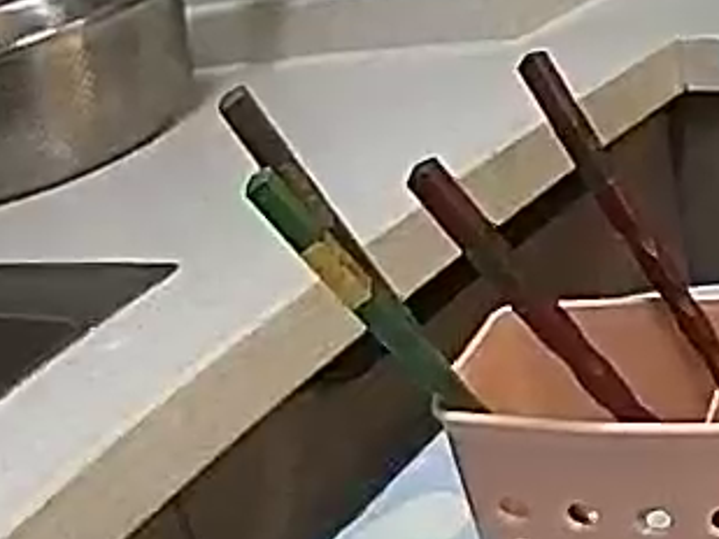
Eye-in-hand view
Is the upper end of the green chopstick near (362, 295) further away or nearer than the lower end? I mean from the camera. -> Nearer
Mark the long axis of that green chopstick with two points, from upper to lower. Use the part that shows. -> (252, 173) and (474, 415)
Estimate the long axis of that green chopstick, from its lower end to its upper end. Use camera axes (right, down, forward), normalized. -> [-0.62, -0.66, -0.44]
